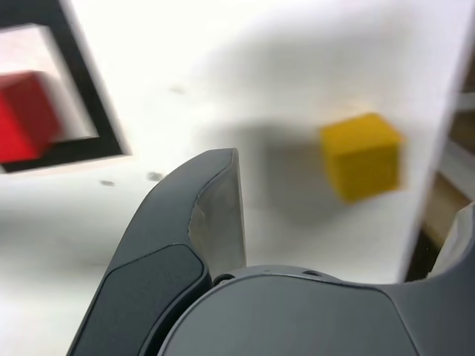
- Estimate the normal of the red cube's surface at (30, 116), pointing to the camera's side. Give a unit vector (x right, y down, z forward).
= x=0.99, y=-0.14, z=0.02
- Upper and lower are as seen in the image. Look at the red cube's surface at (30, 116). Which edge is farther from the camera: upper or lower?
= Upper.
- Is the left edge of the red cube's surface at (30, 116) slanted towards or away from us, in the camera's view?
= Towards.
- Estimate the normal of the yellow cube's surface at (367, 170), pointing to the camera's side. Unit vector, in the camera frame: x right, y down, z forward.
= x=0.02, y=0.52, z=-0.85
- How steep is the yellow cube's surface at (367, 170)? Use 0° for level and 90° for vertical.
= 3°.
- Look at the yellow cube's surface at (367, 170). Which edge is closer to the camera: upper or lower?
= Upper.
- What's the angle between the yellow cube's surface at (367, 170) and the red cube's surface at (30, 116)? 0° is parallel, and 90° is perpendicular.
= 86°.
